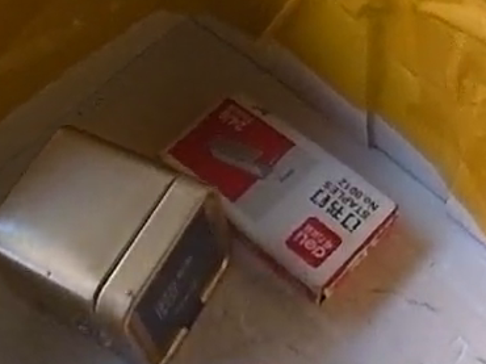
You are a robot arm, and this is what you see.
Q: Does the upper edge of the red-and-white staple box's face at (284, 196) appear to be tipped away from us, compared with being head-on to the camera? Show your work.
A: Normal (right, down, forward): [-0.09, -0.52, -0.85]
Result: yes
